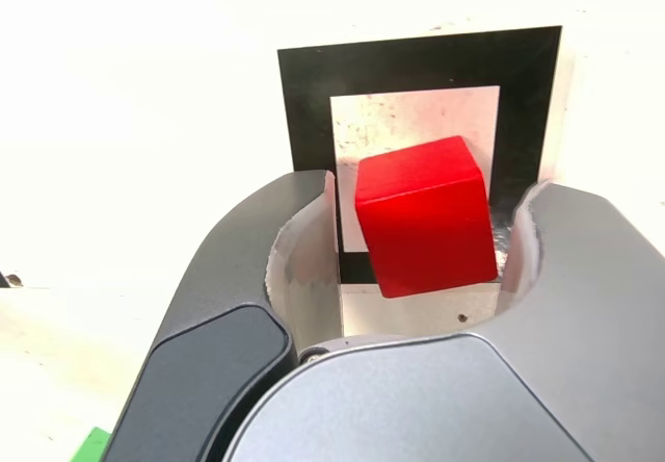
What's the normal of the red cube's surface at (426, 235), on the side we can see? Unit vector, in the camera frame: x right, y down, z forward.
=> (-0.06, 0.50, -0.87)
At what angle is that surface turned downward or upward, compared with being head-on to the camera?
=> Downward by 31 degrees.
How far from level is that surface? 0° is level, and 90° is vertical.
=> 3 degrees.
